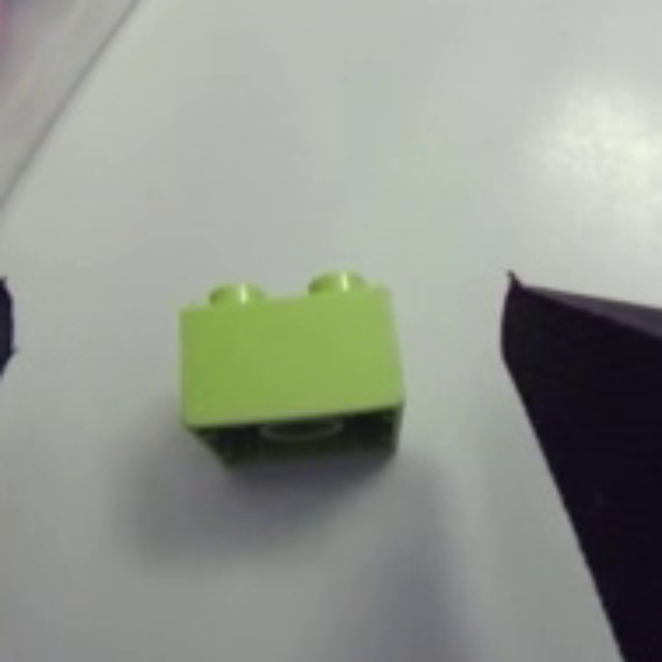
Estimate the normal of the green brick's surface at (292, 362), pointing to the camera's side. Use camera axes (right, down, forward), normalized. (-0.05, -0.33, -0.94)
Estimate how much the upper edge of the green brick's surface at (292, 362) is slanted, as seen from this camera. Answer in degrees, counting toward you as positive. -17
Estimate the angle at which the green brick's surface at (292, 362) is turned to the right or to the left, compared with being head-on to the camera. 5 deg left
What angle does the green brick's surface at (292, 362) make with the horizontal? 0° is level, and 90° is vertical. 0 deg
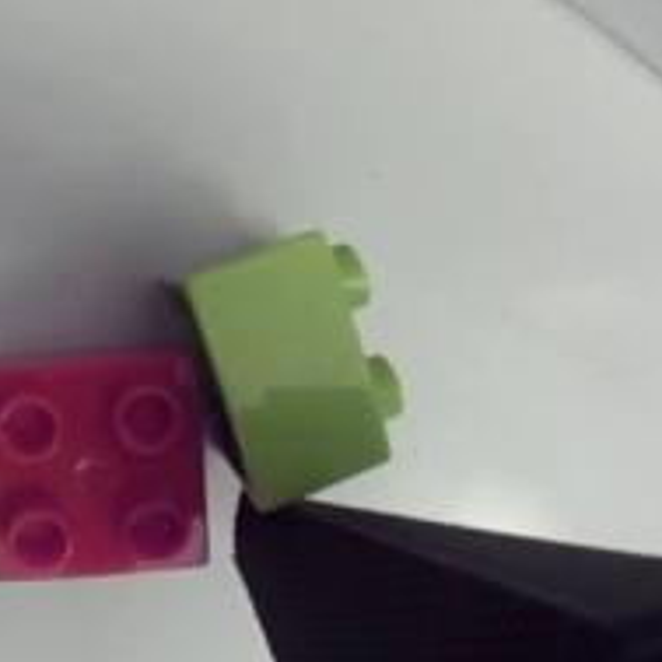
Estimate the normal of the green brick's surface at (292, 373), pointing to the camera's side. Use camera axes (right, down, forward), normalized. (0.30, 0.08, -0.95)
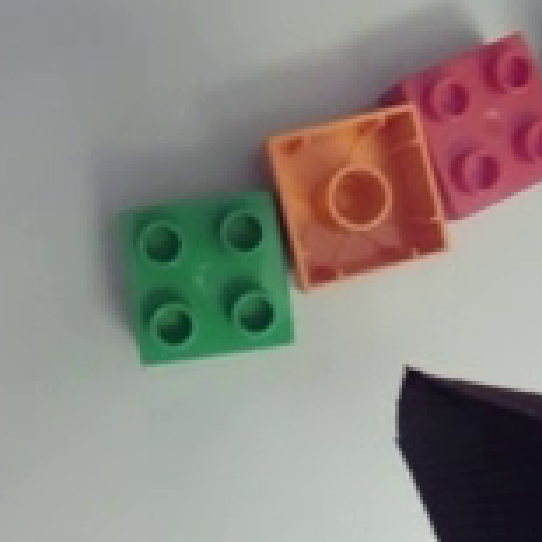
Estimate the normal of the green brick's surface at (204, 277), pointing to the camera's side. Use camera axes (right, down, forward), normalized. (0.10, 0.06, -0.99)
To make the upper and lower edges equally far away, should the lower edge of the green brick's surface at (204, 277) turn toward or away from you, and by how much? turn it 4 deg toward me
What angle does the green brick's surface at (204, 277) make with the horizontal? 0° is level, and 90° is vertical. 1 deg
